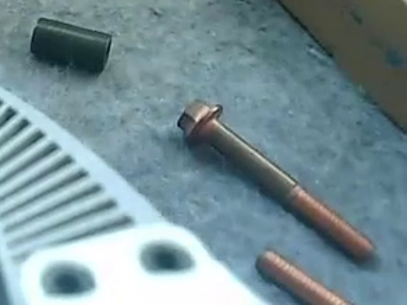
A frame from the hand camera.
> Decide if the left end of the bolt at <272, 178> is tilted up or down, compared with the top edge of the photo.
up
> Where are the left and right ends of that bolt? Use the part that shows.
<184, 109> and <371, 257>
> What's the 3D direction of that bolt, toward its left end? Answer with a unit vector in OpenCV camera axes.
(-0.76, -0.63, 0.15)
